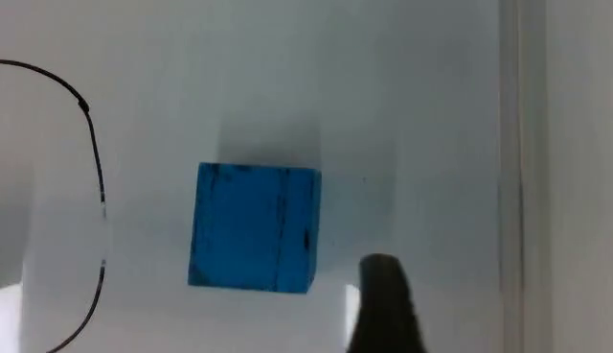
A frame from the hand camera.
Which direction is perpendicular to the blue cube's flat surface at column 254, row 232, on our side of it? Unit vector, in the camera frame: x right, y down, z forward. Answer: (-0.06, -0.08, -0.99)
